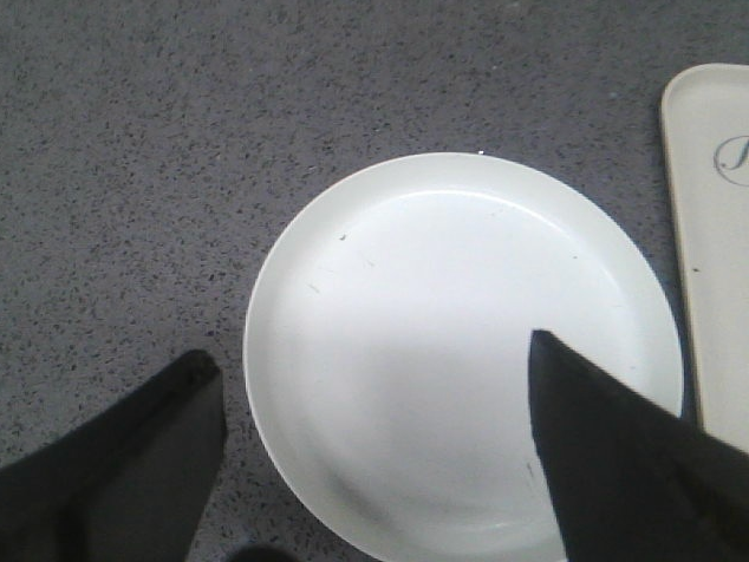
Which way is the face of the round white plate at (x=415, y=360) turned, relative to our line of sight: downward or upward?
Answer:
upward
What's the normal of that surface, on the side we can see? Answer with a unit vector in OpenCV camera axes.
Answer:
[-0.03, -0.39, -0.92]
